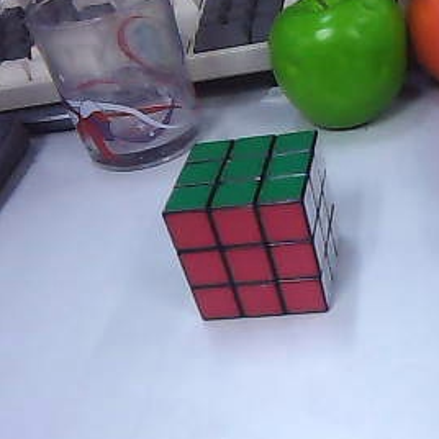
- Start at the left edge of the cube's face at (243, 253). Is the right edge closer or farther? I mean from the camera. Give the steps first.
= Normal (right, down, forward): (-0.21, 0.56, -0.80)
Result: Closer
